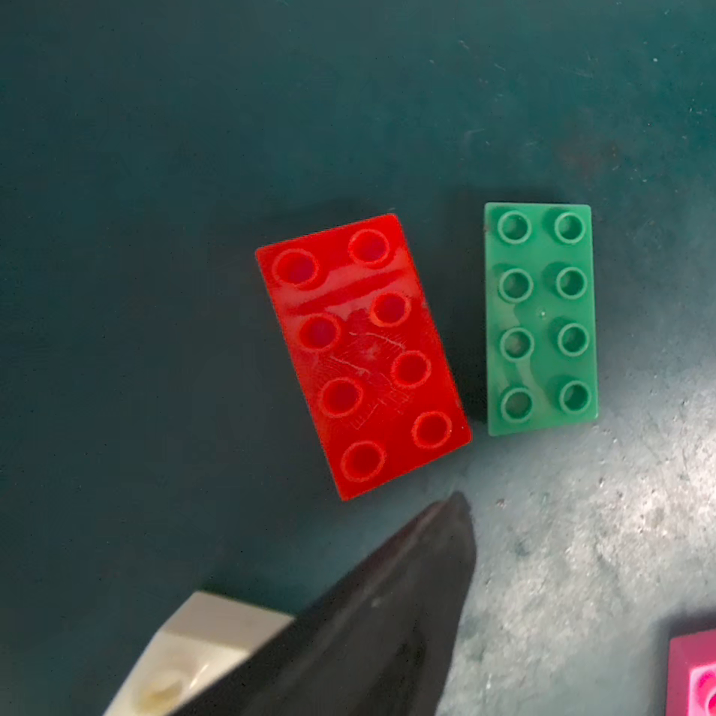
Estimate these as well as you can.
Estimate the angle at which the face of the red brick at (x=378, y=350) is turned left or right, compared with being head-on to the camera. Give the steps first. Normal (right, down, forward): (-0.24, 0.07, -0.97)
Result: 12 degrees left
